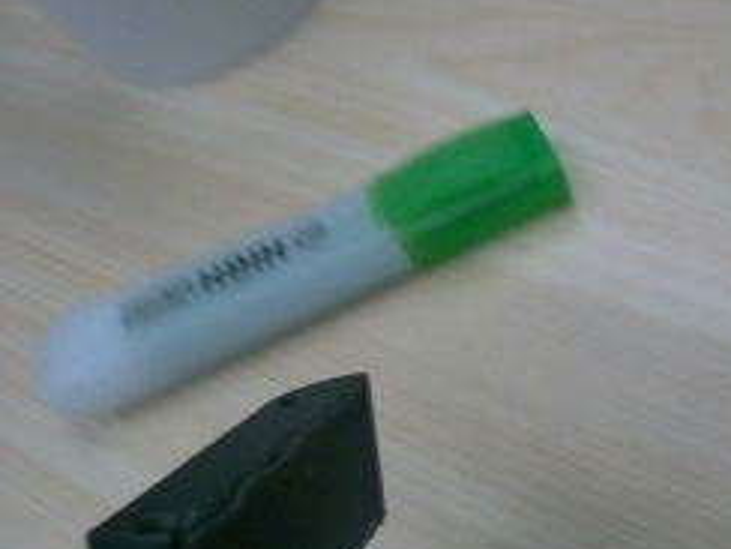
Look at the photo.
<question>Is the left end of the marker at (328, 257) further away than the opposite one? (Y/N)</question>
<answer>Y</answer>
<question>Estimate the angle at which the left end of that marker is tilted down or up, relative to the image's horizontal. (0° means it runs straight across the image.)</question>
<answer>down by 25 degrees</answer>
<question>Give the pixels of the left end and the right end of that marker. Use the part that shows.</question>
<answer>(36, 391) and (555, 152)</answer>
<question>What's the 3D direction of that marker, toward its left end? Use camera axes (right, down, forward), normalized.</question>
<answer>x=-0.87, y=0.45, z=0.22</answer>
